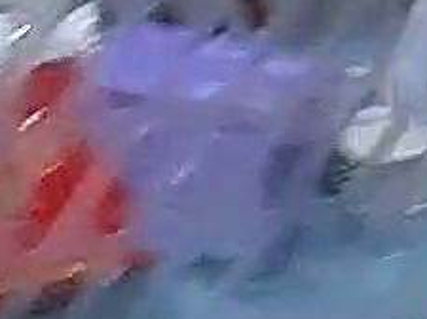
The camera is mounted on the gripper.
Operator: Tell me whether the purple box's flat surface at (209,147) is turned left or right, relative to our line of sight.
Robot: Right
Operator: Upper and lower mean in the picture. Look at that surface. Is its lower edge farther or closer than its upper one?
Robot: Farther
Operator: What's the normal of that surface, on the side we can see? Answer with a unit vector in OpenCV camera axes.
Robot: x=0.45, y=0.51, z=-0.73
